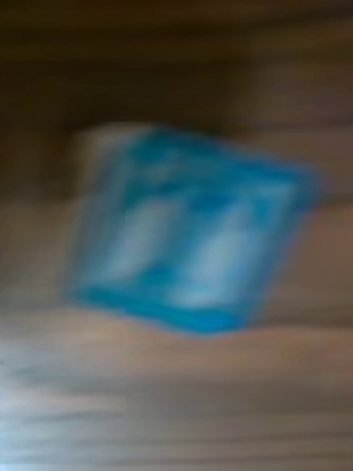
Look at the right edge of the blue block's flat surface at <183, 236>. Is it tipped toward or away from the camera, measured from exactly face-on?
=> away
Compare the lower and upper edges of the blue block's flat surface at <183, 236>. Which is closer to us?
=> upper
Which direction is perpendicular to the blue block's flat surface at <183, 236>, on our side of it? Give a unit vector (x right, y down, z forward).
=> (0.25, 0.23, -0.94)
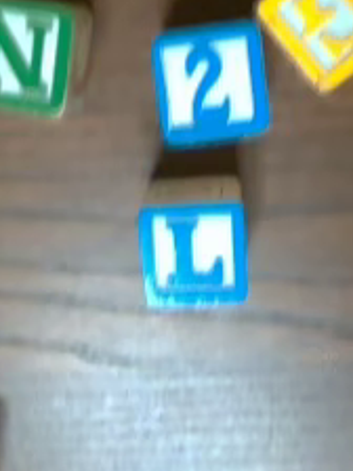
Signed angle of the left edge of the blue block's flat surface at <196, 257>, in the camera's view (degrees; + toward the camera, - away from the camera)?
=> -1
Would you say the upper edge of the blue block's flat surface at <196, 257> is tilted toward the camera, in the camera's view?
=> yes
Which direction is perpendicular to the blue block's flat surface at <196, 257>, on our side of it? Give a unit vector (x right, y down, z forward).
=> (-0.05, 0.32, -0.95)
